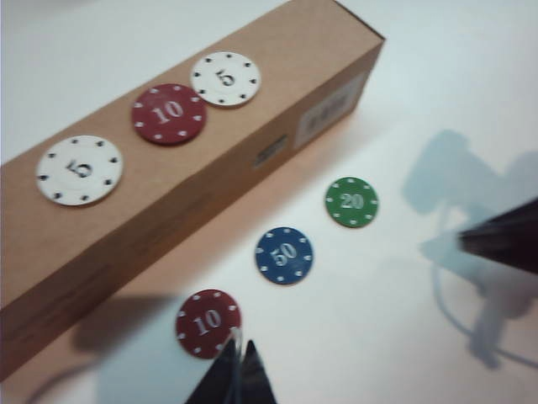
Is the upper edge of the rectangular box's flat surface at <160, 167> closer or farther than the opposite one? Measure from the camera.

Farther.

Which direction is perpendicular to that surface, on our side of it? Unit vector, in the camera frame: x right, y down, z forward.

[0.12, -0.36, -0.92]

